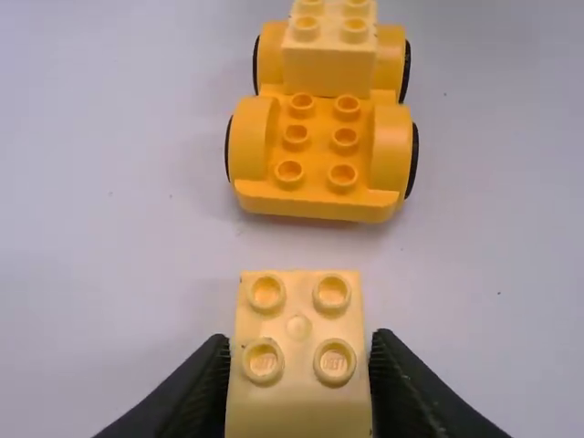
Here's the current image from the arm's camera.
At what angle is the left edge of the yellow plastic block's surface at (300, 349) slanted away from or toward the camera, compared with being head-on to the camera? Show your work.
Normal (right, down, forward): (-0.05, -0.51, -0.86)
Result: 1 deg away.
